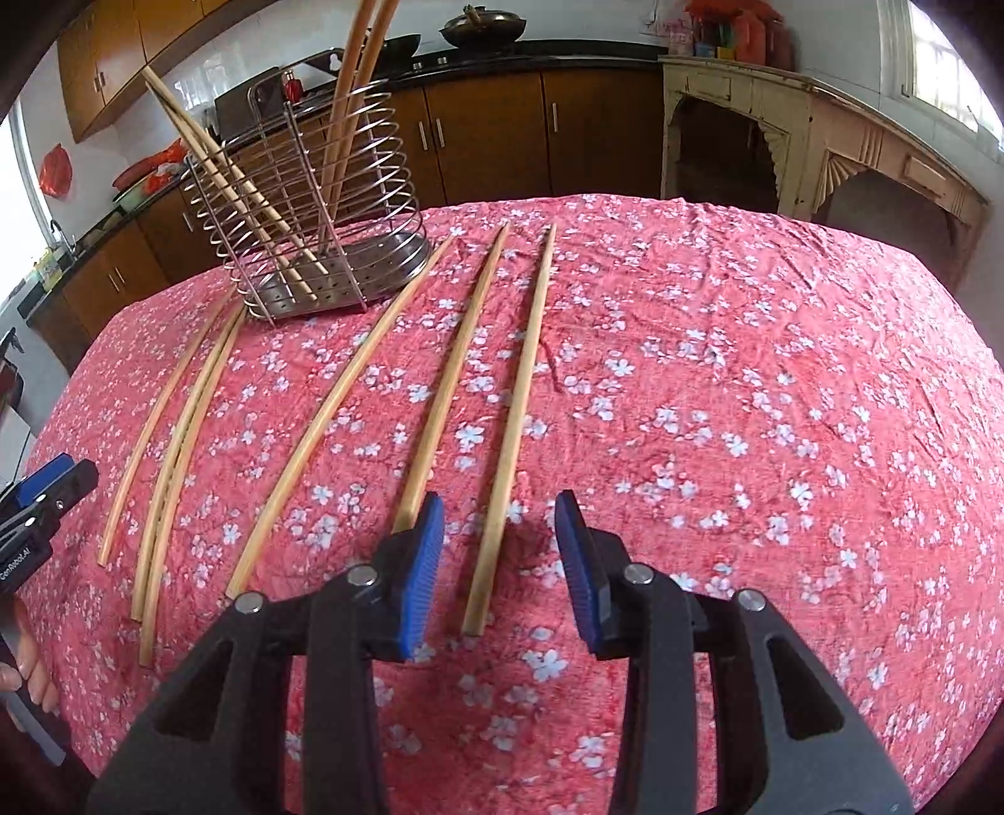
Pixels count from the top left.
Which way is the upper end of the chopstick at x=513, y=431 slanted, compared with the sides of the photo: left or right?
right
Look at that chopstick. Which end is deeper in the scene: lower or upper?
upper
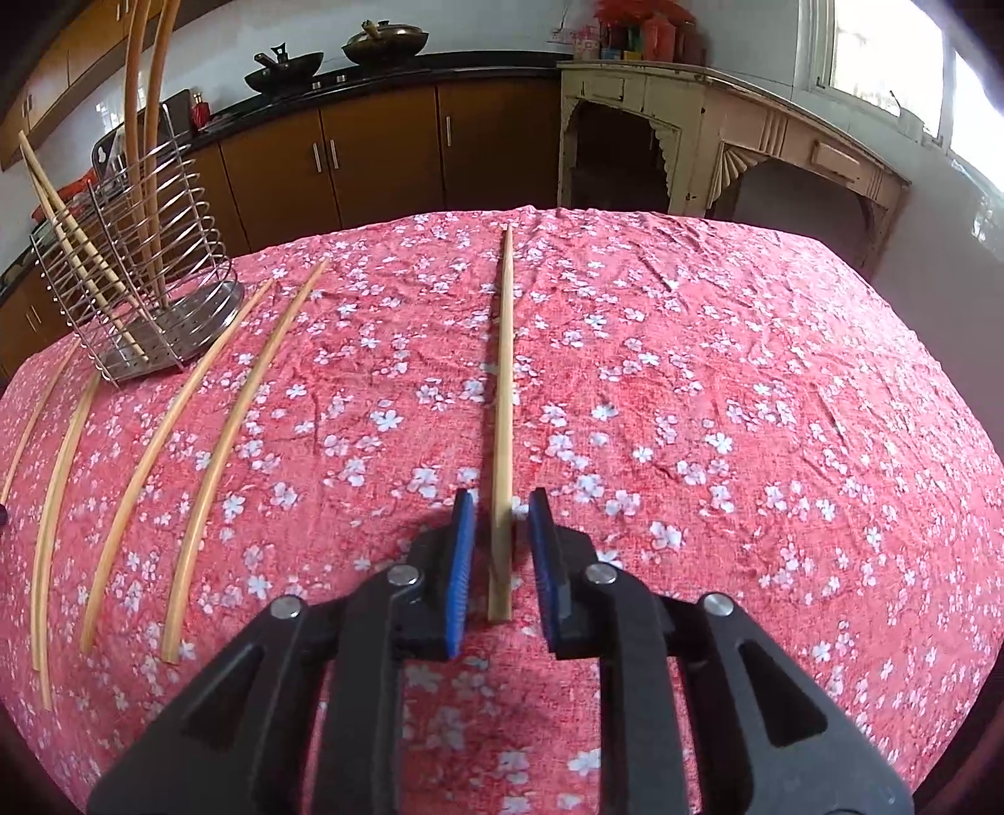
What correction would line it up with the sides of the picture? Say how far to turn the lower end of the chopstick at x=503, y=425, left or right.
turn it right by 1 deg
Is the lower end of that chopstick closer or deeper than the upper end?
closer
